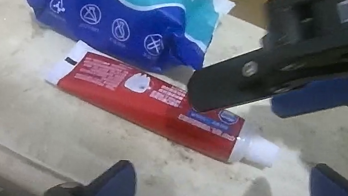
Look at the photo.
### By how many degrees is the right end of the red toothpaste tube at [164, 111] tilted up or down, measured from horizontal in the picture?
down by 27°

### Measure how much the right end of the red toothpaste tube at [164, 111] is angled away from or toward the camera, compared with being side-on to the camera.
toward the camera by 9°

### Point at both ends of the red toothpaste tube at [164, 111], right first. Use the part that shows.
[272, 163] and [58, 56]

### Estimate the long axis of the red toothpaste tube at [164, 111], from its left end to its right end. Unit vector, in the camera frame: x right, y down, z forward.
x=0.89, y=0.44, z=-0.13

